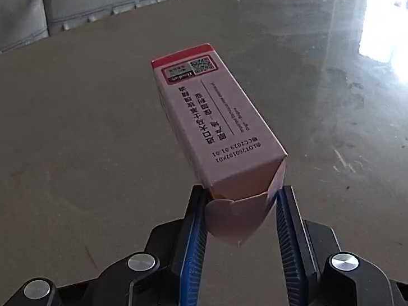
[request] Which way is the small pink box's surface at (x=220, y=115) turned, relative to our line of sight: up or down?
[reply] Up
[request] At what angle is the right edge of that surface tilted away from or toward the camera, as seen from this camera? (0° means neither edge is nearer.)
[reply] 4 degrees toward
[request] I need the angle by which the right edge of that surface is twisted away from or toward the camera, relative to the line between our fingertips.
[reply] 1 degree toward
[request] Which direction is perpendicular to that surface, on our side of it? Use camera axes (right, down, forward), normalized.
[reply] x=-0.09, y=-0.52, z=-0.85
